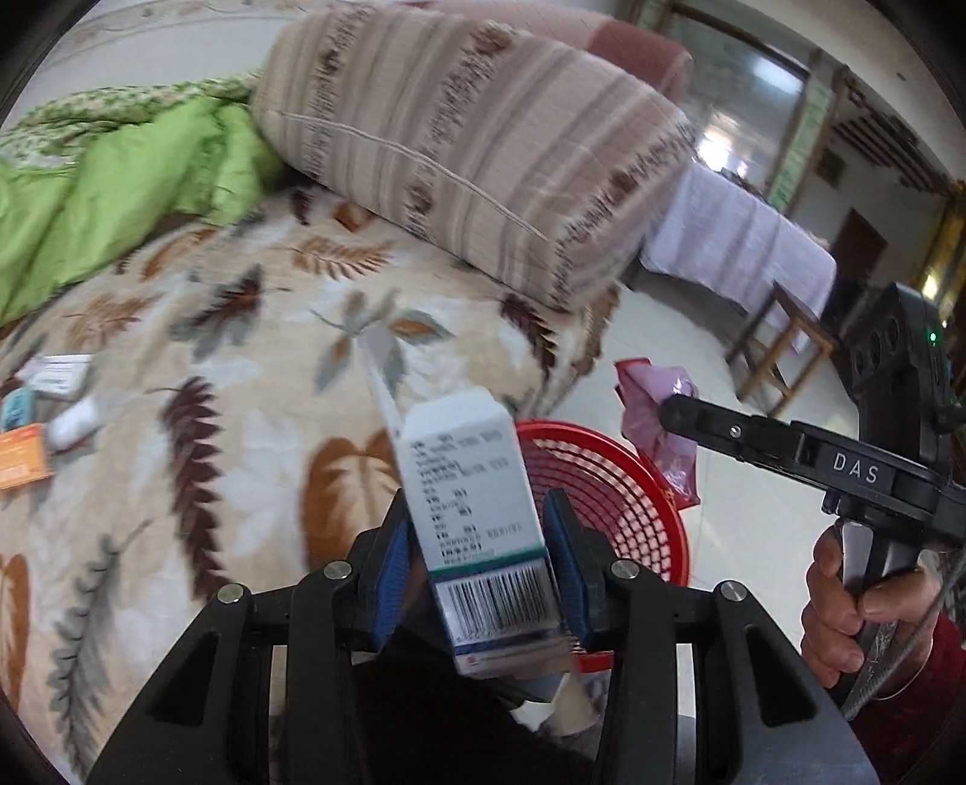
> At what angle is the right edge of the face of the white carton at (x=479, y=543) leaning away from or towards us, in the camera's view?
towards by 3 degrees
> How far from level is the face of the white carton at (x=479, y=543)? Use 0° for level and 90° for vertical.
37 degrees
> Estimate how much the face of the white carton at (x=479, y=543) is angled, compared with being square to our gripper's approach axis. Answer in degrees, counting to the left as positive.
4
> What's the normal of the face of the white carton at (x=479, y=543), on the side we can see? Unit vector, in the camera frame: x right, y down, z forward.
(-0.04, -0.21, -0.98)
